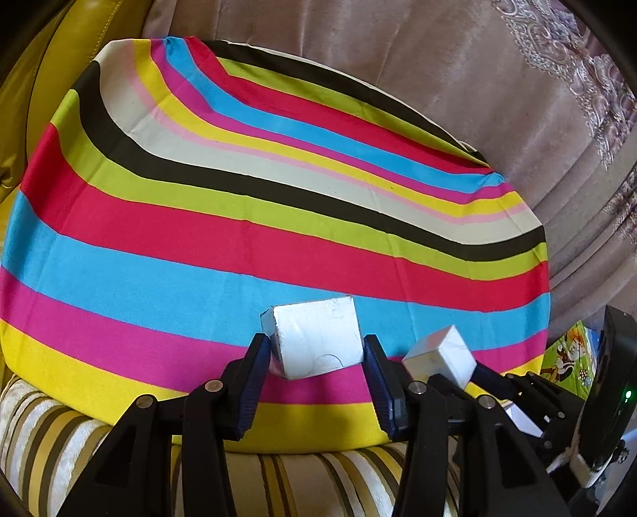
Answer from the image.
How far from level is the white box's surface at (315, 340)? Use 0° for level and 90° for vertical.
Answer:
16°
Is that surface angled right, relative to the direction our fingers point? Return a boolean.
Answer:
True
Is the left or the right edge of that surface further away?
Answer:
Right
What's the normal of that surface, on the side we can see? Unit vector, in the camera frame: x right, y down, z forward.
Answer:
x=0.35, y=-0.36, z=-0.87
